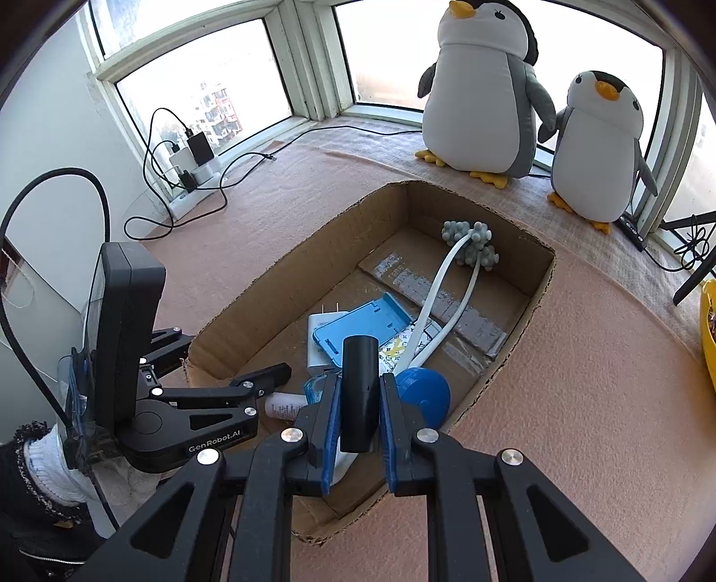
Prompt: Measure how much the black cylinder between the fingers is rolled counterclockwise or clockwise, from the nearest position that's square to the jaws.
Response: 4° clockwise

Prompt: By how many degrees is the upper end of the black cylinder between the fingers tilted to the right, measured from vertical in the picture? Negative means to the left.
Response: 3

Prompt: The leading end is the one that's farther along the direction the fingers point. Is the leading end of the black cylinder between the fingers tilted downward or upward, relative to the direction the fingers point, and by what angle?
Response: 55° upward

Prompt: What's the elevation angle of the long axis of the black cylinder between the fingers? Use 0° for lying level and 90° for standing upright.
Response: 11°

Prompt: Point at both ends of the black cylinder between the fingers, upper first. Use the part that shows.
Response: (364, 335) and (357, 453)

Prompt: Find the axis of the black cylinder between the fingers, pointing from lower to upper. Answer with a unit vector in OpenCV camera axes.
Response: x=0.06, y=-0.91, z=0.41

